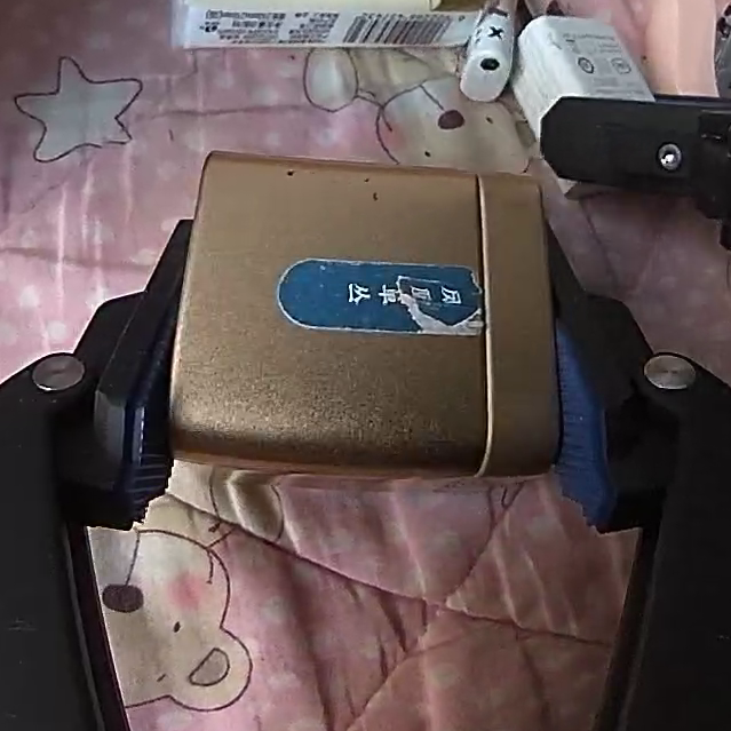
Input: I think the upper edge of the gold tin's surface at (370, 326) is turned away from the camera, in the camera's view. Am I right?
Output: Yep
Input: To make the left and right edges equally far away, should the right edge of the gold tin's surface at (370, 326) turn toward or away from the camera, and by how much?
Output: Turn it toward the camera by 6 deg
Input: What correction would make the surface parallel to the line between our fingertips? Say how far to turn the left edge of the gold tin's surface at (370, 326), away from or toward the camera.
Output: Turn it away from the camera by 4 deg
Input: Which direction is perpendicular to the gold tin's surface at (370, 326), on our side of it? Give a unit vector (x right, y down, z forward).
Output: (0.10, -0.19, -0.98)
